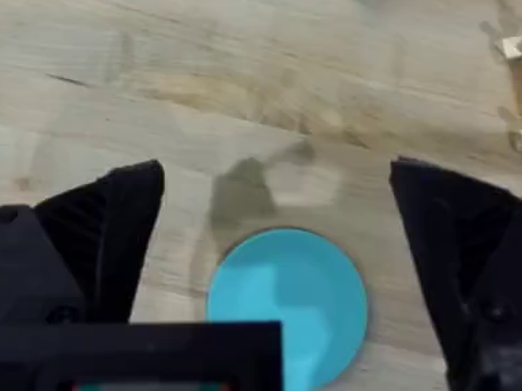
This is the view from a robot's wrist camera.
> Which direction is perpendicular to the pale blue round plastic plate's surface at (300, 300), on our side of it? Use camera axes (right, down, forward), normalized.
[-0.06, 0.04, -1.00]
